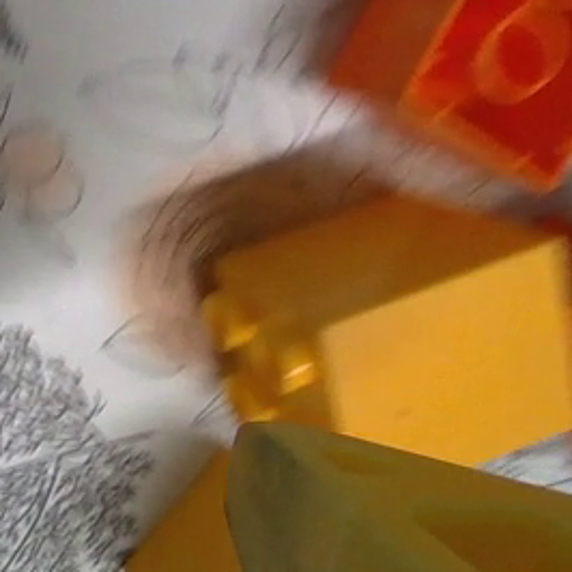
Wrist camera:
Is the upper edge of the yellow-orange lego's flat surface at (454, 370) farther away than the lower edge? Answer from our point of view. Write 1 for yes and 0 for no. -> 0
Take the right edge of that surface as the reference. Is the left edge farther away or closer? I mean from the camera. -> closer
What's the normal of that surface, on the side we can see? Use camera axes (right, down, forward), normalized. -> x=0.52, y=0.30, z=-0.80
